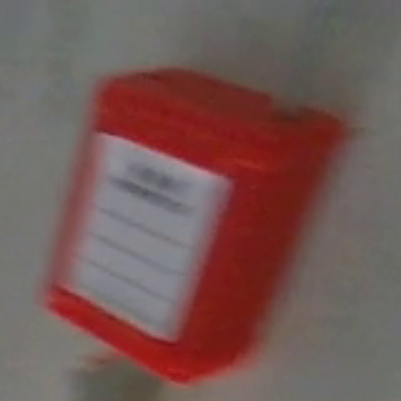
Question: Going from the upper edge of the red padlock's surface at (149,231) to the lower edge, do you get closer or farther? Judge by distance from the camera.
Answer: Farther

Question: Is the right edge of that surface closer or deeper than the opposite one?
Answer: Closer

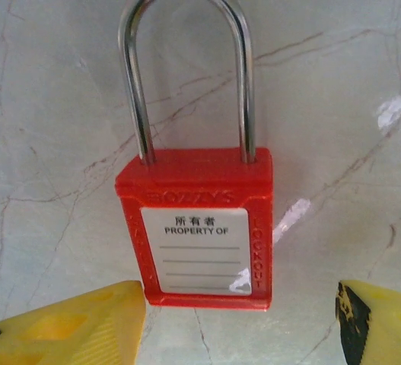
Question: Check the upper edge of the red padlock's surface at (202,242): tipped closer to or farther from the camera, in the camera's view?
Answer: Closer to the camera

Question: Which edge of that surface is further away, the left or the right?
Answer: The left edge

